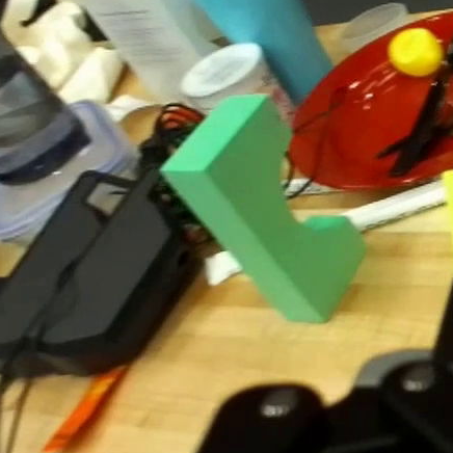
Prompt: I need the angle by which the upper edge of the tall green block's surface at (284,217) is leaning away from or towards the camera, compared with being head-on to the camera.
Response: 1° towards.

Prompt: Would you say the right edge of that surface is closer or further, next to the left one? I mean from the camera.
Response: Further.

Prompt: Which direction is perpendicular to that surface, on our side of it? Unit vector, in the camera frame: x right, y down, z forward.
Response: x=0.70, y=0.01, z=-0.72

